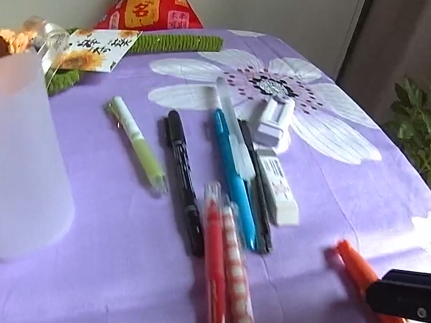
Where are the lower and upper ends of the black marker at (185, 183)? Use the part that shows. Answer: (200, 256) and (170, 110)
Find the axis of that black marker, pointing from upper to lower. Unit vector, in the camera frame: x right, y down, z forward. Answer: [0.21, 0.66, -0.72]
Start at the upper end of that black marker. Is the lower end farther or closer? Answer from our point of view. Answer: closer
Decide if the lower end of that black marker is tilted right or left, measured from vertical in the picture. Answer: right
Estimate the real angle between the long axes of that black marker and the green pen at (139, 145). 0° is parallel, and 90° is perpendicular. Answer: 16°
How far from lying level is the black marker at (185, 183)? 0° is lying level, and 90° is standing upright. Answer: 0°
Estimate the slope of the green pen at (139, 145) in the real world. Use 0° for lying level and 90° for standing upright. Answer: 0°
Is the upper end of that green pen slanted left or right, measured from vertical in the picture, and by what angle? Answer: 29° left
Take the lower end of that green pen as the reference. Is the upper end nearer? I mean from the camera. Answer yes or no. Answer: no
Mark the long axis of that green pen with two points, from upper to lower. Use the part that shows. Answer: (112, 97) and (166, 193)
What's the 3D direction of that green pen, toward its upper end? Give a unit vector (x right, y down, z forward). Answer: [-0.47, -0.62, 0.63]
